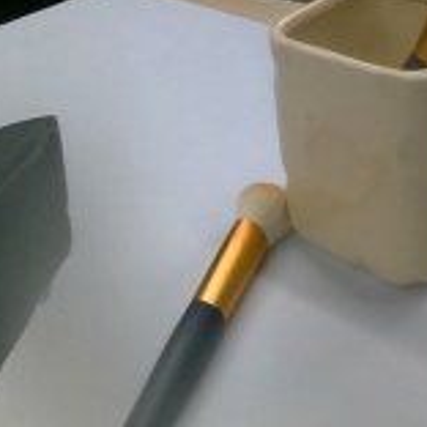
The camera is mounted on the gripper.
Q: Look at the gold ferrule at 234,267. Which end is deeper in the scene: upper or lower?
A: Upper.
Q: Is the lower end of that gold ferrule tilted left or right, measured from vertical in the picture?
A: Left.
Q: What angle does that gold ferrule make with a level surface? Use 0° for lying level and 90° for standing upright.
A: 3°.
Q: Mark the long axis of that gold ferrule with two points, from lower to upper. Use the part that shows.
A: 211,311 and 257,225
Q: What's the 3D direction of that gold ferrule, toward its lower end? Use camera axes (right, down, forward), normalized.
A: x=-0.43, y=0.69, z=-0.58
